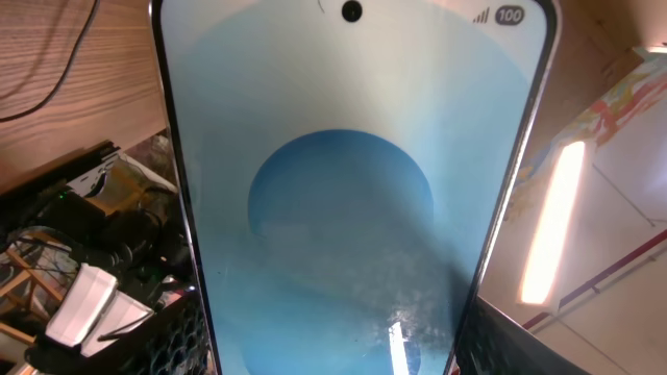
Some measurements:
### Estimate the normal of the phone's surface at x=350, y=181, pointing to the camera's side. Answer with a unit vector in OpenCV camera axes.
x=-0.05, y=0.45, z=-0.89

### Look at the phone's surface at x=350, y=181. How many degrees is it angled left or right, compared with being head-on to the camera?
0 degrees

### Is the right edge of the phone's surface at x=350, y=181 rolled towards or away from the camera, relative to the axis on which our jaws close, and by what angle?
towards by 2 degrees

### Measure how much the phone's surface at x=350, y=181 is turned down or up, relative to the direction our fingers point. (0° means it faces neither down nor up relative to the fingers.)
down by 1 degree

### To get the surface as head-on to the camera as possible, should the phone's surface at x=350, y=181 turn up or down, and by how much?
turn it up by 26 degrees

